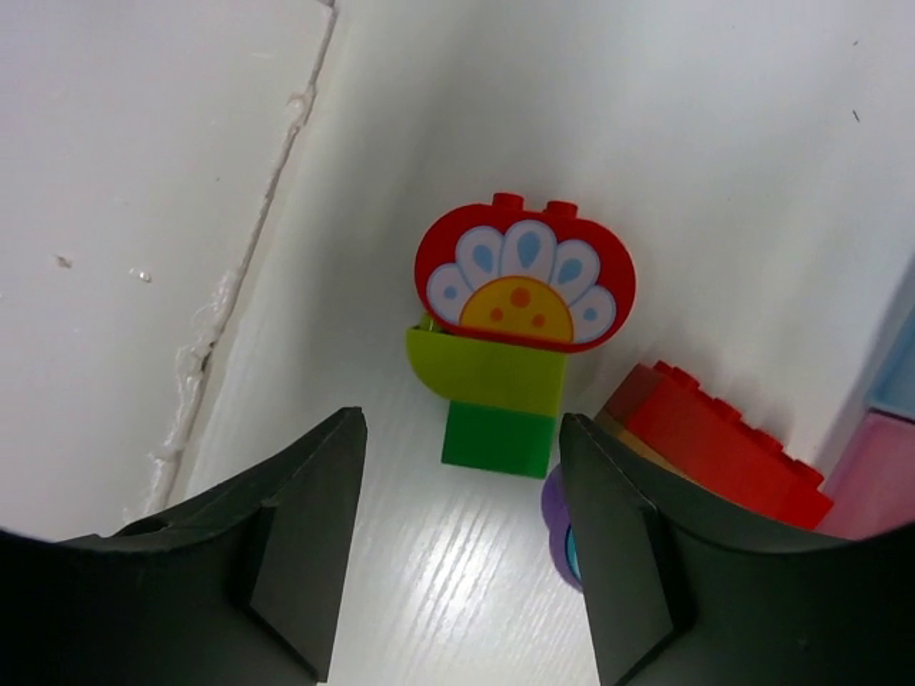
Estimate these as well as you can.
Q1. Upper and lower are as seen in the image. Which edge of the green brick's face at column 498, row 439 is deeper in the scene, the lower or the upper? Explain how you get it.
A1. Normal (right, down, forward): [-0.08, 0.10, -0.99]
Result: The lower edge.

